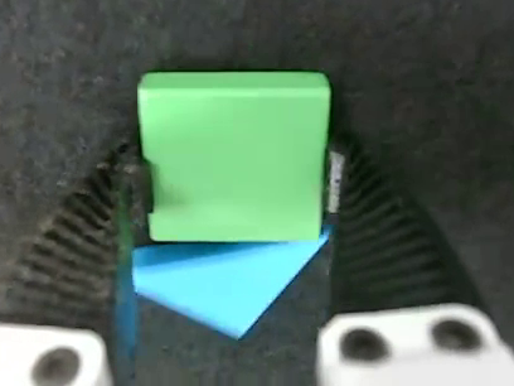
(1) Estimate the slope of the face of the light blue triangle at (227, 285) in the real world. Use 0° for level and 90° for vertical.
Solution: 4°
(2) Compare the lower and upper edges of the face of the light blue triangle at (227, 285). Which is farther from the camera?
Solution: the lower edge
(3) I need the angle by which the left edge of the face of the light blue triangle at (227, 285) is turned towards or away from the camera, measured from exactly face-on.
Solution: 3° towards the camera
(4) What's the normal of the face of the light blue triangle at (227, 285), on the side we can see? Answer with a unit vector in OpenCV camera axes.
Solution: [0.08, 0.59, -0.80]
